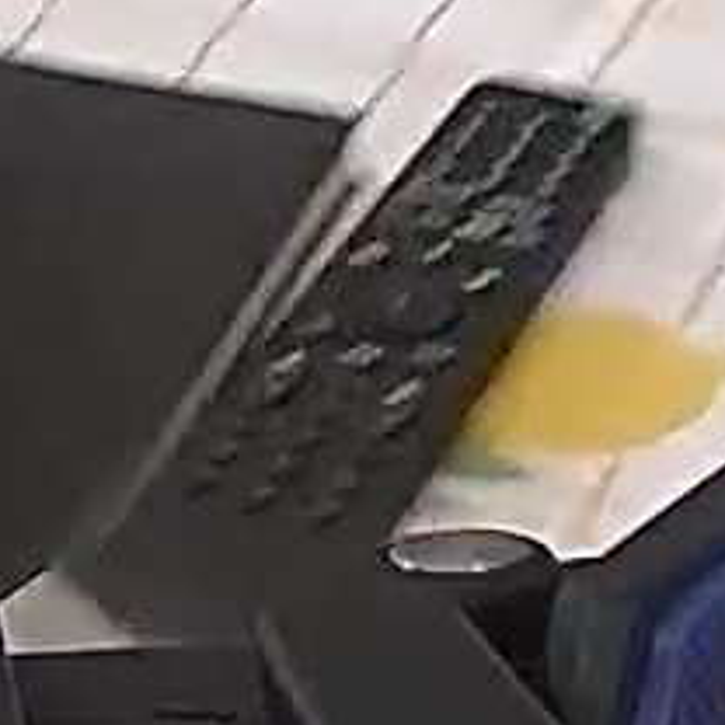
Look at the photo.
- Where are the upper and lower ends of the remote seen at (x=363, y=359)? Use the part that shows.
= (x=598, y=87) and (x=135, y=634)
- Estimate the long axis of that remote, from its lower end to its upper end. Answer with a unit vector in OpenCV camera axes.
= [0.48, -0.54, 0.69]
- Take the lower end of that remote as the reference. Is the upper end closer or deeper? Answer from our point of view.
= Deeper.
